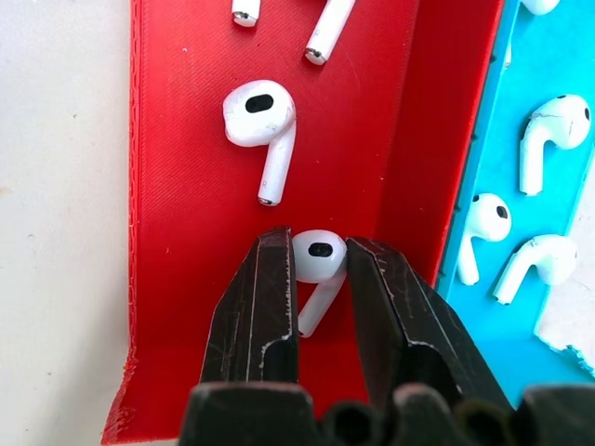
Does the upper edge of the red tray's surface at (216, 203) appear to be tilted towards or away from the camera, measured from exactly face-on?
Towards the camera.

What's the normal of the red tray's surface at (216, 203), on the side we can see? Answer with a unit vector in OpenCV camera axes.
x=0.23, y=0.28, z=-0.93

